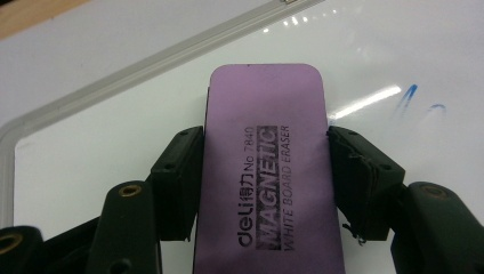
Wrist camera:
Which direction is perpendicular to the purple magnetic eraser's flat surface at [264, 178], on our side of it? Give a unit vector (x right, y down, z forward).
[-0.02, -0.42, -0.91]
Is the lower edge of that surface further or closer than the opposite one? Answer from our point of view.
closer
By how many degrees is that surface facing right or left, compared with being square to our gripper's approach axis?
left by 1°
